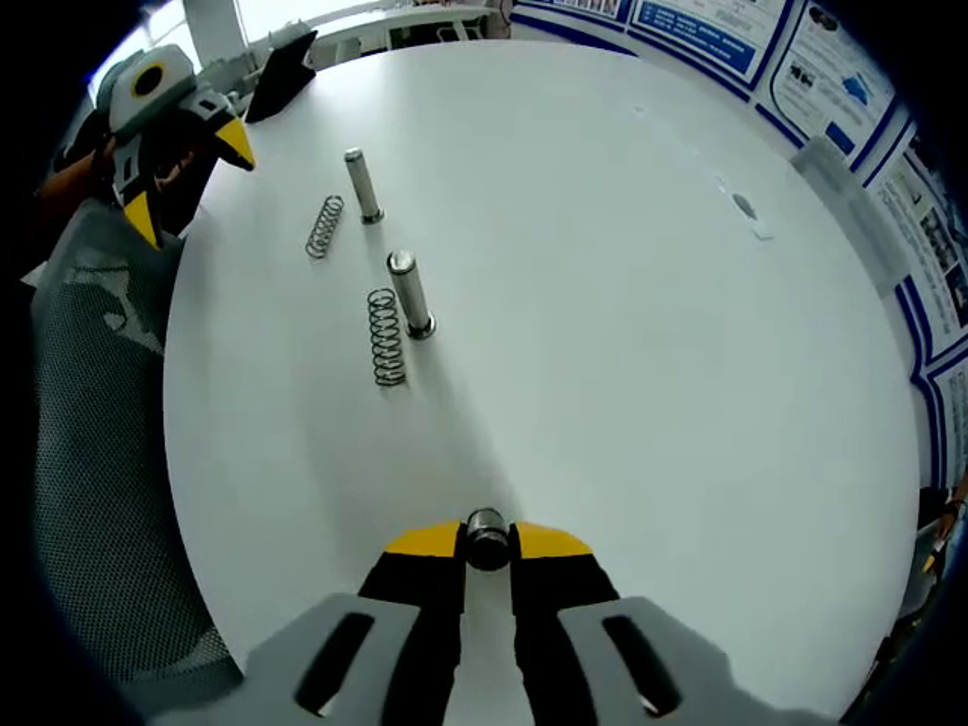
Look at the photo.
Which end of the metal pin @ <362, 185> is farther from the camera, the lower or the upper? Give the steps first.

Ends: upper <351, 148>; lower <375, 222>
Axis, lower to upper (right, down, forward): (0.03, -0.33, -0.94)
Result: The lower end.

